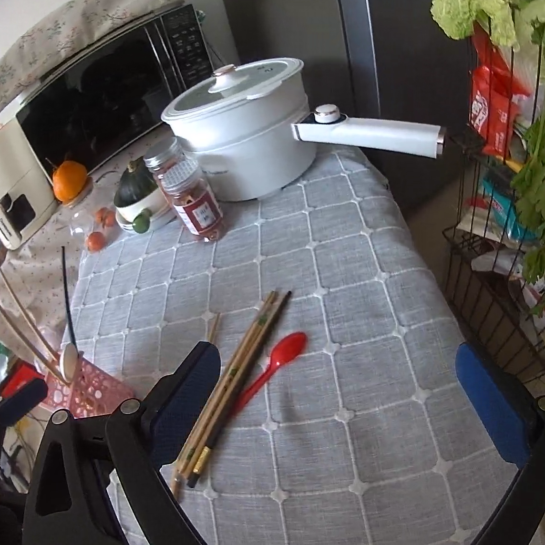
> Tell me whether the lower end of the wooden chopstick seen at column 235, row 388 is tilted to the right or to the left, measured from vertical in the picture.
left
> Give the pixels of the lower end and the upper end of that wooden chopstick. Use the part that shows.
column 187, row 485 and column 287, row 289
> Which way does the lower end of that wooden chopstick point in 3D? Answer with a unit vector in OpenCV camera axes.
(-0.47, 0.76, -0.45)
